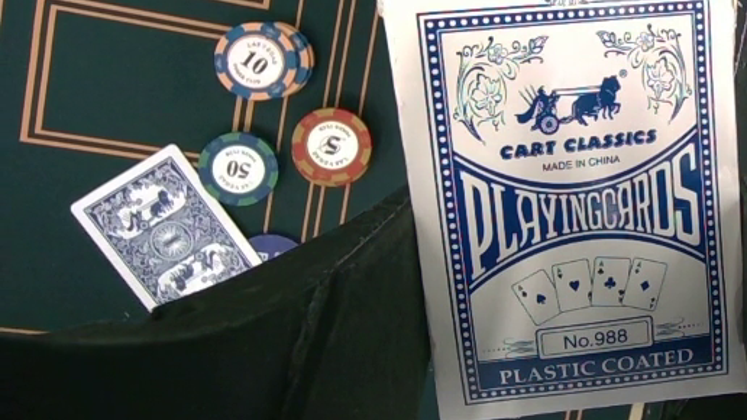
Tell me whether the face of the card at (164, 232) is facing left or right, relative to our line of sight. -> Left
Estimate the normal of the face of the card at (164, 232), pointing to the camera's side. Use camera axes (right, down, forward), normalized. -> [-0.25, 0.28, -0.93]
